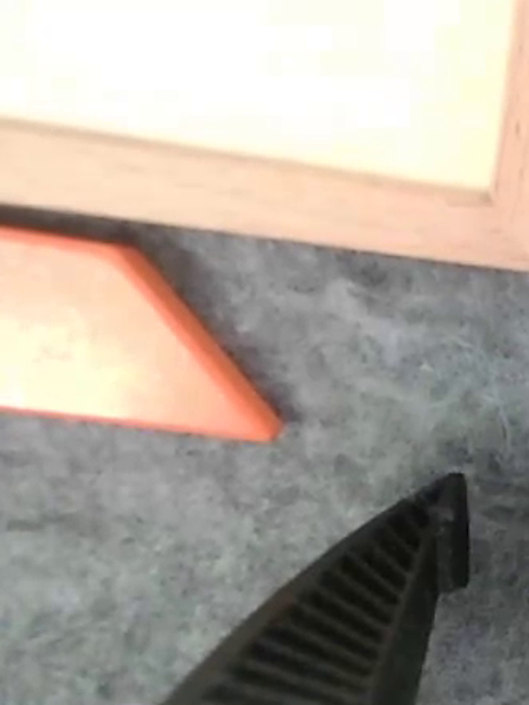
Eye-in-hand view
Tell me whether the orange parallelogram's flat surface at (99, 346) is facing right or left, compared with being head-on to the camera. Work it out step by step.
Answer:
Normal (right, down, forward): x=-0.19, y=0.16, z=-0.97
Result: left
